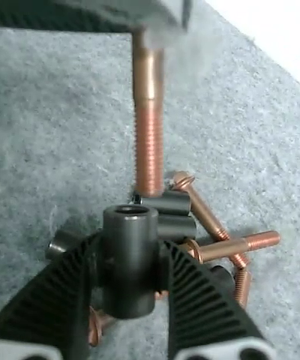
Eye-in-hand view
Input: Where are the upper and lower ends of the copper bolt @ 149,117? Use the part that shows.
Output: 149,30 and 149,196
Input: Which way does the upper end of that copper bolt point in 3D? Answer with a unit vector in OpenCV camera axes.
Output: [0.00, -0.93, -0.36]
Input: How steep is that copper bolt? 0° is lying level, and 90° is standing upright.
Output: 52 deg
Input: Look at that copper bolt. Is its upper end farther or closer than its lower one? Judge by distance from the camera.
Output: closer
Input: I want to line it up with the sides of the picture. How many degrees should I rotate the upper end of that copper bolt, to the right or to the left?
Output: 0 deg
